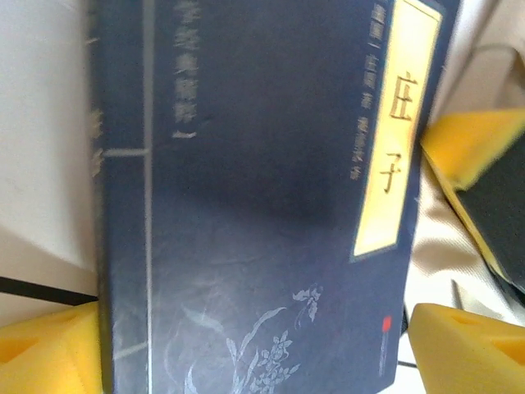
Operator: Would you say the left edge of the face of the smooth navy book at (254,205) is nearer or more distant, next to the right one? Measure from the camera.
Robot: Nearer
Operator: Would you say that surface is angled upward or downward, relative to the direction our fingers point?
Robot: Upward
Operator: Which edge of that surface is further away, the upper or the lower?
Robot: The lower edge
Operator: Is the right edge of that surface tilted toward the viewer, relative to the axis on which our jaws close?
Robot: No
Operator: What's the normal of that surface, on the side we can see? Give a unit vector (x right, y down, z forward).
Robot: [0.54, 0.21, -0.81]
